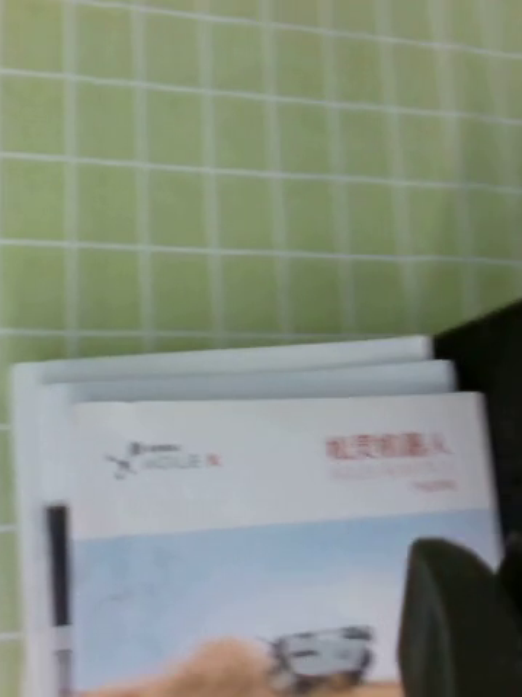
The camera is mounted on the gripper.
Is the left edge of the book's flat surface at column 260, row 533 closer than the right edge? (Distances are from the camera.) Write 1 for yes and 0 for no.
1
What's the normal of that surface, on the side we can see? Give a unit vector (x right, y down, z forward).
(0.42, -0.28, -0.86)
